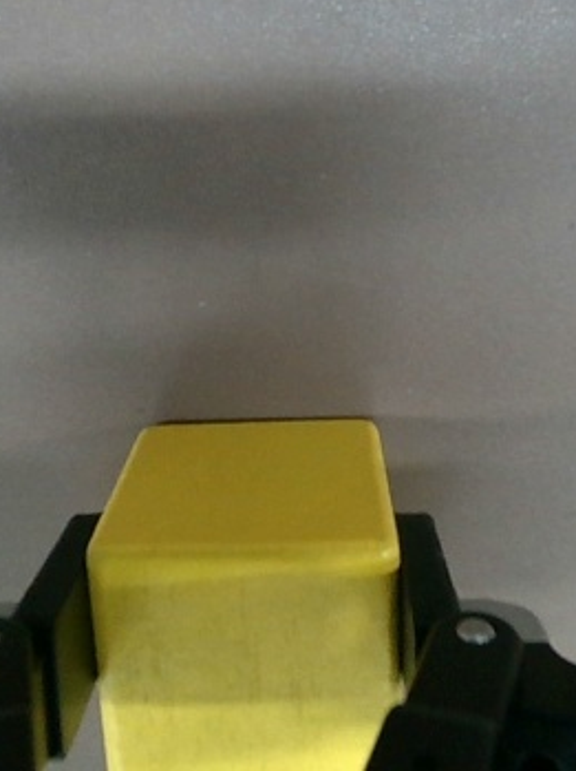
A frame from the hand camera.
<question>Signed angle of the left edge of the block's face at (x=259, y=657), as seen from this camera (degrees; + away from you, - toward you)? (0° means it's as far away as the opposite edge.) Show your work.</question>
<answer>Normal (right, down, forward): [-0.03, 0.32, -0.95]
Result: 4</answer>
